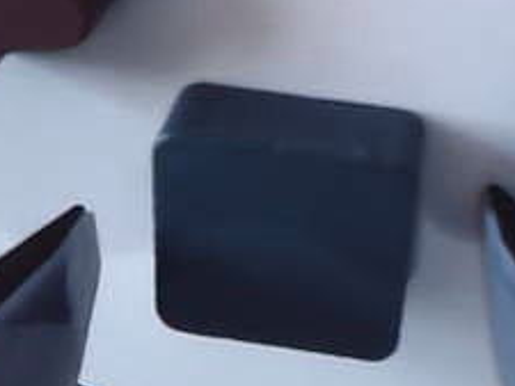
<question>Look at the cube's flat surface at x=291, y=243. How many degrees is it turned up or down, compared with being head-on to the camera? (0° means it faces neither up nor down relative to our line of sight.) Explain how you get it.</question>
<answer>Normal (right, down, forward): [-0.20, 0.56, -0.81]
Result: 37° down.</answer>
